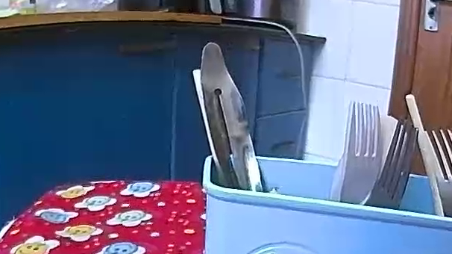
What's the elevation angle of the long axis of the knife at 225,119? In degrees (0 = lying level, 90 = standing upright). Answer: 63 degrees
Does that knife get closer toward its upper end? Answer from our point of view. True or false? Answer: false
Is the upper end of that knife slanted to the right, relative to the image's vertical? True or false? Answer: false
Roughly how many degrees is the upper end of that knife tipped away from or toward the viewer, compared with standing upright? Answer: 22 degrees away from the viewer
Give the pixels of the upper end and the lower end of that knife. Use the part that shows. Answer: 206,44 and 243,194
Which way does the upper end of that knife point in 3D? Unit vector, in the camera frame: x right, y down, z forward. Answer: [-0.23, -0.96, 0.18]
